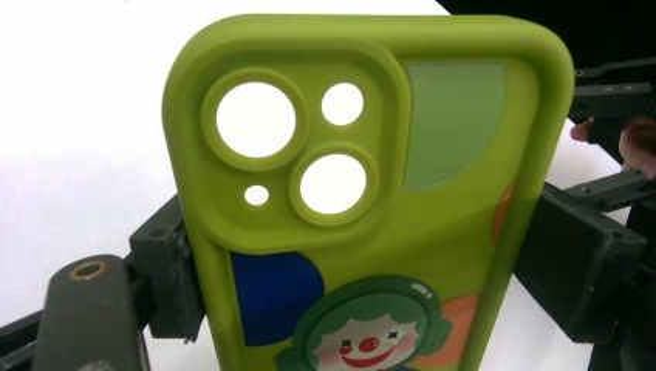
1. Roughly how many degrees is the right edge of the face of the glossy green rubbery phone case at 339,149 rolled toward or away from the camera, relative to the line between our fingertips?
10 deg away
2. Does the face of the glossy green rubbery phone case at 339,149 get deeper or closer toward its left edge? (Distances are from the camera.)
closer
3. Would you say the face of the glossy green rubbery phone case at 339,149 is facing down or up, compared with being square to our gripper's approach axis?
down
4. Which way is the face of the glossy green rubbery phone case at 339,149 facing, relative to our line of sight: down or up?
down
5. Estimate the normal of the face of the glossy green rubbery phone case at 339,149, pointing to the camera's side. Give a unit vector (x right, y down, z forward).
[0.17, 0.44, -0.88]
